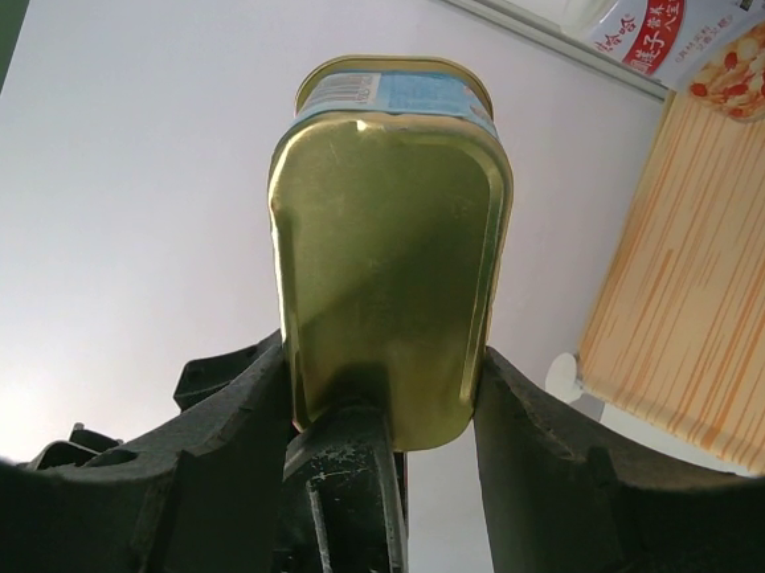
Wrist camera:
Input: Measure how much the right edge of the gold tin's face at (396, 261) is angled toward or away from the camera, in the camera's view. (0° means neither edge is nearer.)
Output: toward by 1 degree
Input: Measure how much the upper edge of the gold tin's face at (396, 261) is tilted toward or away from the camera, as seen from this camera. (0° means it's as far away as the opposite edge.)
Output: toward by 24 degrees
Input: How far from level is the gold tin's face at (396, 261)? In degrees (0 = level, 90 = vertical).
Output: 88 degrees
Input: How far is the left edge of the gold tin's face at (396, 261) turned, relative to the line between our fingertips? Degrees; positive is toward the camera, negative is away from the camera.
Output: -2
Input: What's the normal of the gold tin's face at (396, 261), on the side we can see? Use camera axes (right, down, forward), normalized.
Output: (-0.03, 0.45, -0.89)
